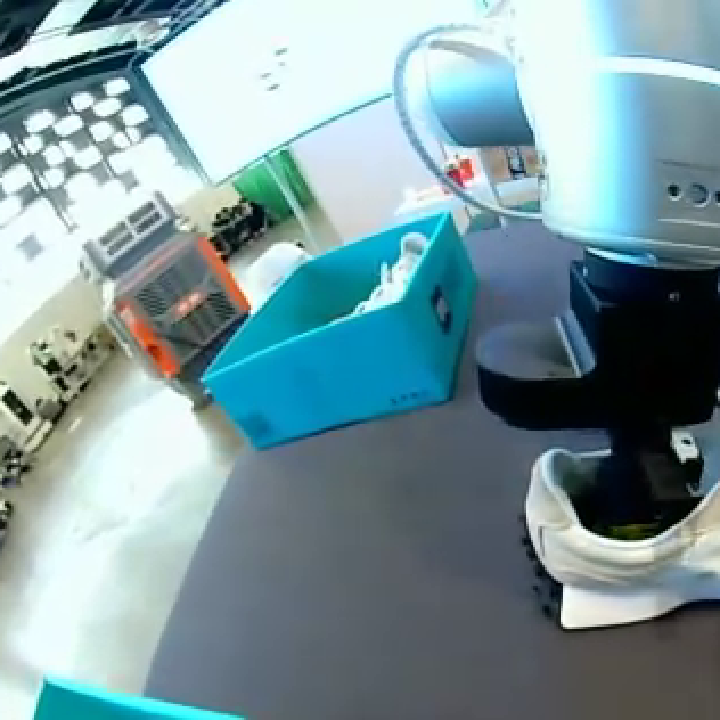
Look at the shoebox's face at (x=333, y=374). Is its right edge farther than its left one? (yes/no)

no

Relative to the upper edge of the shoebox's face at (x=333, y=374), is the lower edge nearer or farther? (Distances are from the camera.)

farther

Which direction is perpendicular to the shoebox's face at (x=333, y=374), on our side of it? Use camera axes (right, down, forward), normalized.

[-0.23, 0.57, -0.79]

